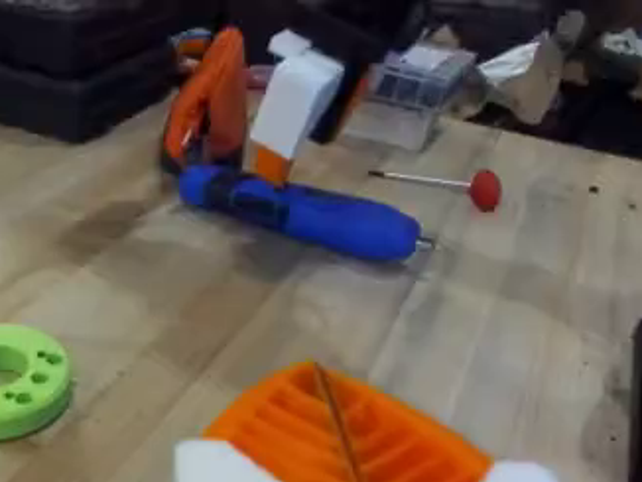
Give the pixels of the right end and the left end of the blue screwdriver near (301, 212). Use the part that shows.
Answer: (429, 248) and (180, 178)
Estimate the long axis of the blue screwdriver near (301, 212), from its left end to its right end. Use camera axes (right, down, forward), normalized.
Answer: (0.93, 0.29, -0.23)
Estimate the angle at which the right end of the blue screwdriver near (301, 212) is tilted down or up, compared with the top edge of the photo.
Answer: 16° down
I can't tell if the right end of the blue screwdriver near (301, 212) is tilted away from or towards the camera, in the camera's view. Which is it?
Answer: towards the camera
